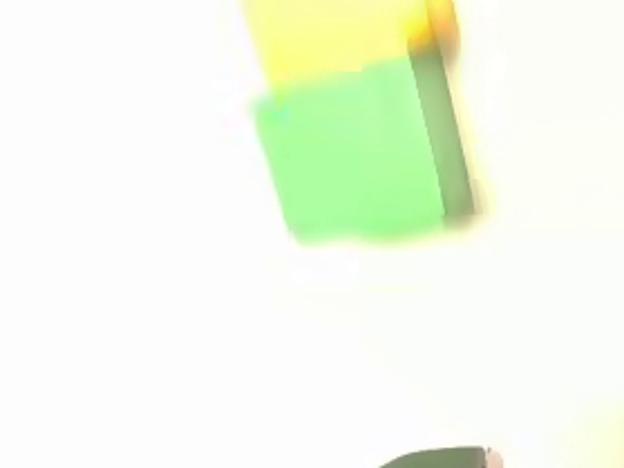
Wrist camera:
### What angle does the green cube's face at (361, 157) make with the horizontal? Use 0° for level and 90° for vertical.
3 deg.

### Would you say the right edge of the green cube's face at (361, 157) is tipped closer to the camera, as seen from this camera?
Yes.

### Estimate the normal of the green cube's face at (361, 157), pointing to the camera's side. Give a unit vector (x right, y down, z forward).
(-0.31, 0.20, -0.93)

